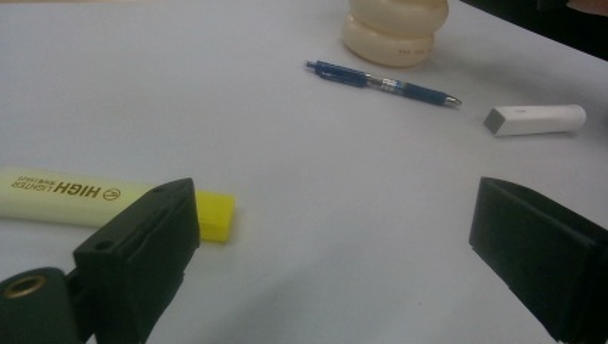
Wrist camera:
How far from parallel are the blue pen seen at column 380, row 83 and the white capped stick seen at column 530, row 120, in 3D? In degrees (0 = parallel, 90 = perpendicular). 24 degrees
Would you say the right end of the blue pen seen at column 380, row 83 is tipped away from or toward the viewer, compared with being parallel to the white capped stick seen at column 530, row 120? Toward
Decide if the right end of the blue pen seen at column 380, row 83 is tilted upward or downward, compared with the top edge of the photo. Down
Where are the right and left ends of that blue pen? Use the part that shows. column 461, row 103 and column 305, row 65
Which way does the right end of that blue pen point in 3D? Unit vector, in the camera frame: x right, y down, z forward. [0.97, 0.25, -0.03]
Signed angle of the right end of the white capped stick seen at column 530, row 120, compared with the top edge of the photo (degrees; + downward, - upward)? -3
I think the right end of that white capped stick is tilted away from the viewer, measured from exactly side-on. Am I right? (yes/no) Yes
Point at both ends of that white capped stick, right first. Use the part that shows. column 585, row 117 and column 483, row 122
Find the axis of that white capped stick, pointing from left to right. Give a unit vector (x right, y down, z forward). [0.97, -0.08, 0.22]
